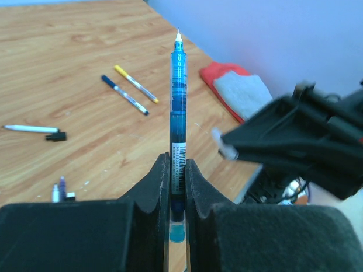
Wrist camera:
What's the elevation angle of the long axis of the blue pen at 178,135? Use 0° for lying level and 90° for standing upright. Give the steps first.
Ends: lower 177,241; upper 179,29
Axis, upper to lower (right, down, forward): x=-0.01, y=1.00, z=0.05
Up: x=0.38, y=-0.57, z=-0.73
Result: 37°
